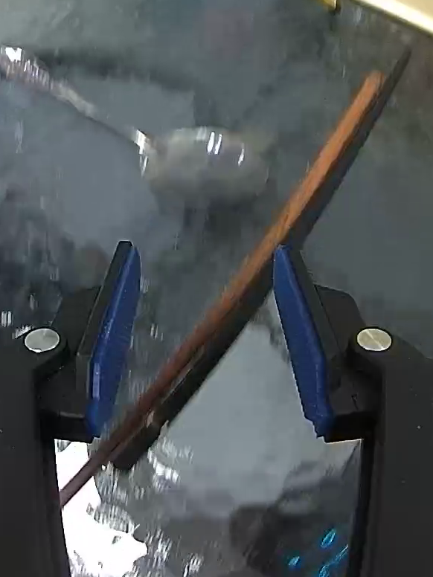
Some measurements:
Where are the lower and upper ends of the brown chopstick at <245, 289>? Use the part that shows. <64, 507> and <401, 48>
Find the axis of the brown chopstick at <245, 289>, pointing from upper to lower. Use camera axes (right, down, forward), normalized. [-0.58, 0.78, -0.23]
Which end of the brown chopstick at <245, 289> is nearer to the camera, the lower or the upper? the lower end
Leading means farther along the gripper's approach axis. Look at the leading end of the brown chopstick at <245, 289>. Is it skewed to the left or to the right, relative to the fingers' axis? to the right
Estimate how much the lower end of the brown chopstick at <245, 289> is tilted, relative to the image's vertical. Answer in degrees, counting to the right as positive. -36
